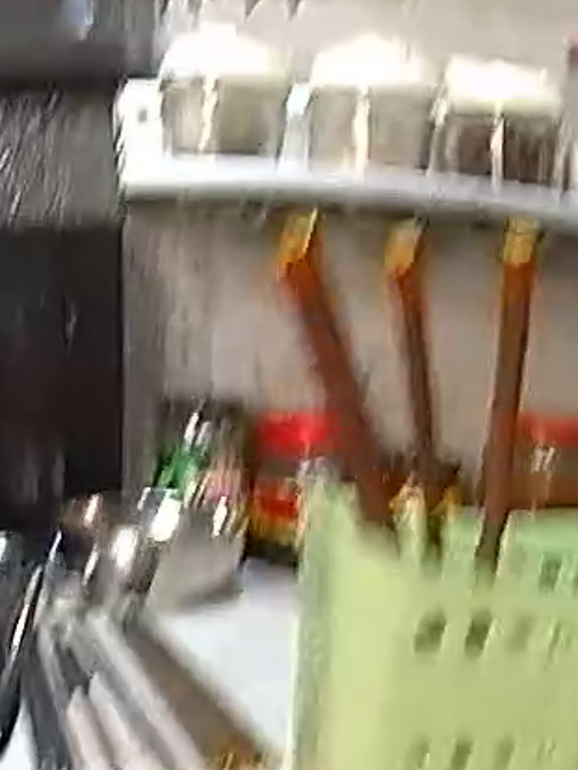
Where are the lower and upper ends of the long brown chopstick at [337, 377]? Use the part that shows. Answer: [384, 539] and [283, 218]
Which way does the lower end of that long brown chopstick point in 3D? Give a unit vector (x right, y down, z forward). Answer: [0.24, 0.75, 0.61]
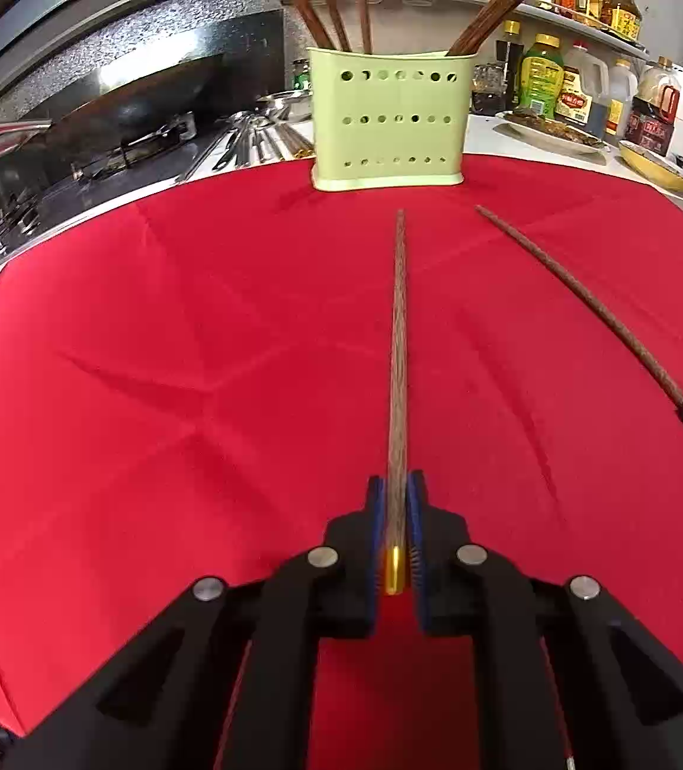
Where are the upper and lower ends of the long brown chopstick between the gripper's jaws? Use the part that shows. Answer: [400, 210] and [394, 595]
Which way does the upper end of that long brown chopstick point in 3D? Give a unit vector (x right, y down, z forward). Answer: [0.11, -0.78, 0.62]
